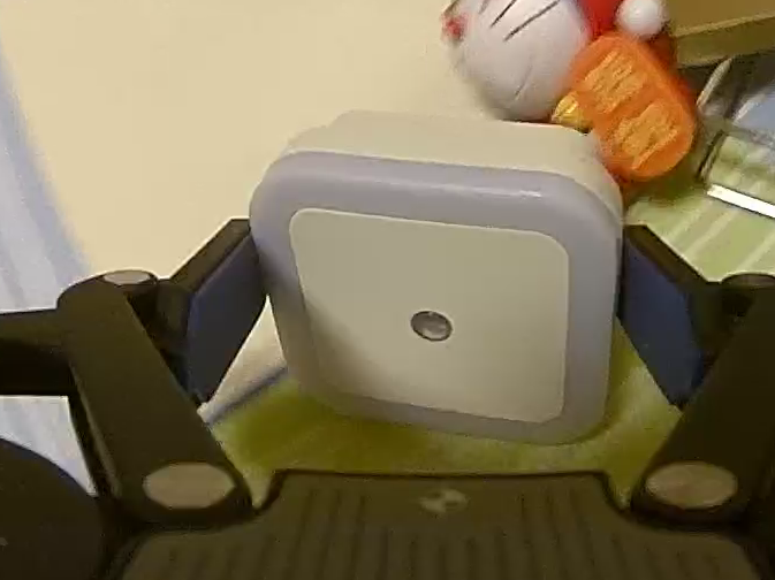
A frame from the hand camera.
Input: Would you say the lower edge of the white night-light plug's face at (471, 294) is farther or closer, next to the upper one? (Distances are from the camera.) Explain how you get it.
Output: Normal (right, down, forward): (-0.30, 0.53, -0.80)
Result: Farther
